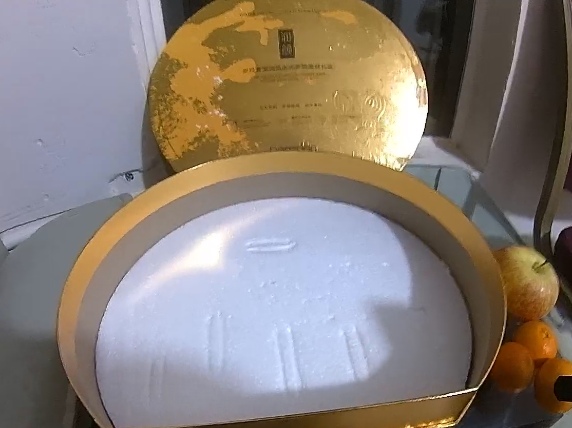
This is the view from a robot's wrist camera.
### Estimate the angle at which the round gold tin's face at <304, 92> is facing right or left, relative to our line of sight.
4 degrees right

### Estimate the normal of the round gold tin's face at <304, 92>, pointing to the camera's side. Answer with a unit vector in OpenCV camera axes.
(0.02, 0.01, -1.00)

